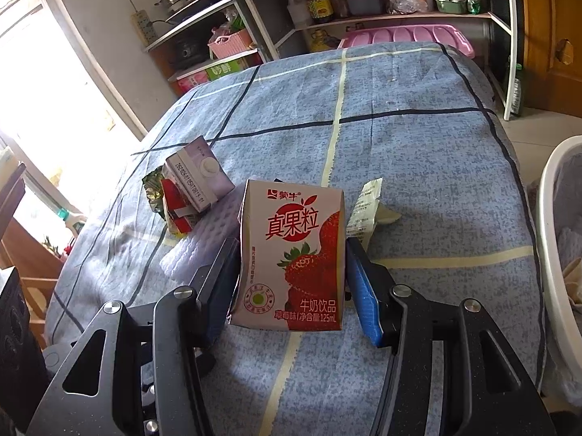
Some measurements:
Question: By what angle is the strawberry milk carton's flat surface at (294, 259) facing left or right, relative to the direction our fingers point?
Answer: 9° right.

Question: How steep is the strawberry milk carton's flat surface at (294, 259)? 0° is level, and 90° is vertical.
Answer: 31°.

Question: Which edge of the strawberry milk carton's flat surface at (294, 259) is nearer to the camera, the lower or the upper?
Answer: Lower.

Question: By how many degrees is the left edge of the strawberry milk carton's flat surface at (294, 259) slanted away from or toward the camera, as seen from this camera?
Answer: 8° toward.

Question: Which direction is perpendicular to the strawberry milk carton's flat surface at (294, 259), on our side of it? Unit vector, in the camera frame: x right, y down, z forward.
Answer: x=0.13, y=-0.33, z=-0.94

